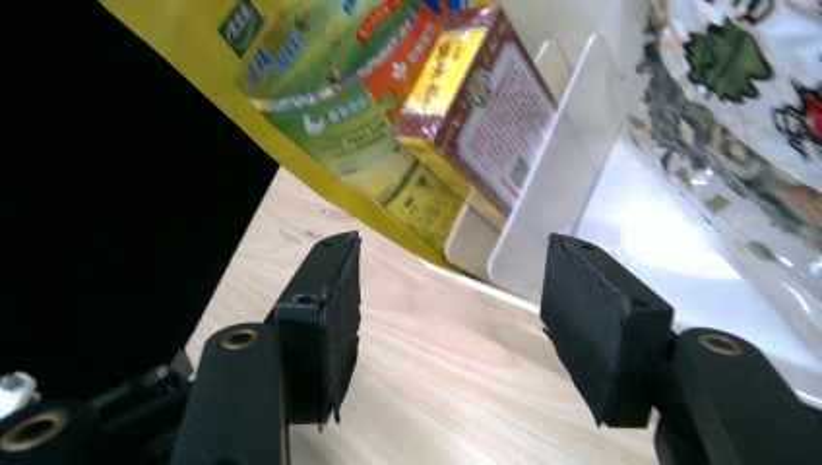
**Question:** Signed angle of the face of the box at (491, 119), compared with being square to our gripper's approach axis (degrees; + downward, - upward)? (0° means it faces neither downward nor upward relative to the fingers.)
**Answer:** 0

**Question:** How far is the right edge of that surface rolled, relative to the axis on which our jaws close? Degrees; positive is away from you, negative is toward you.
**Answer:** 42

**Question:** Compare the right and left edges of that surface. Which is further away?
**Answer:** Right

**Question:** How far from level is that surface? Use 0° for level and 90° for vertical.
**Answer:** 90°

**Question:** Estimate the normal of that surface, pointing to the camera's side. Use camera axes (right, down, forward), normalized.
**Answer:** x=0.67, y=0.24, z=-0.71

